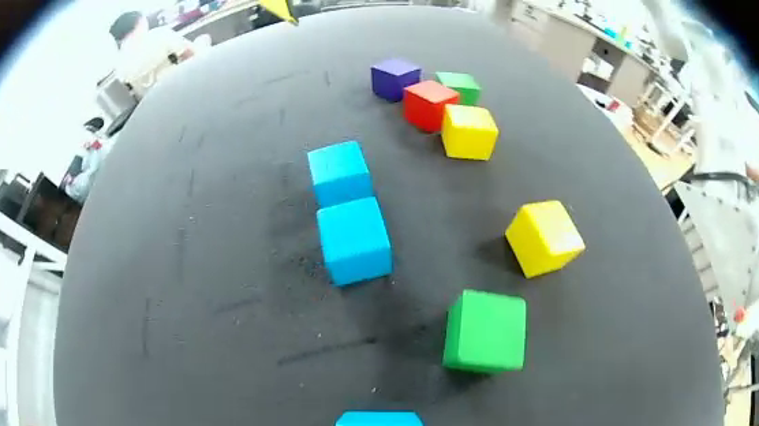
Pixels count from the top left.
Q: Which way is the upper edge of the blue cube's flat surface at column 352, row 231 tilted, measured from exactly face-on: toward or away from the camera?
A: away
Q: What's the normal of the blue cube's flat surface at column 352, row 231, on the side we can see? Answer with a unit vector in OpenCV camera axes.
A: (-0.01, -0.60, -0.80)
